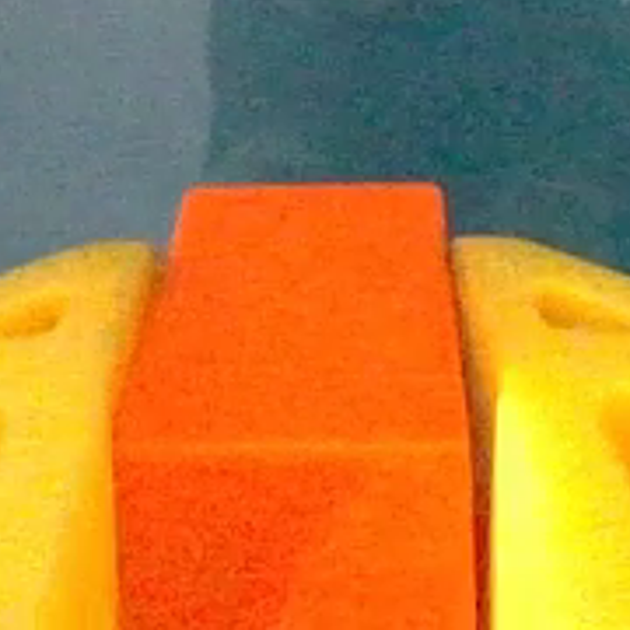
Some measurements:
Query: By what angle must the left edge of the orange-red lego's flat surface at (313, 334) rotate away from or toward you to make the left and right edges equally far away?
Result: Turn it toward me by 3°
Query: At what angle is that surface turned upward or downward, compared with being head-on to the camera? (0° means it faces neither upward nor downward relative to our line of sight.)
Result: Upward by 57°
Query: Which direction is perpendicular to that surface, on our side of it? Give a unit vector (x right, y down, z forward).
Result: [-0.03, -0.84, -0.54]
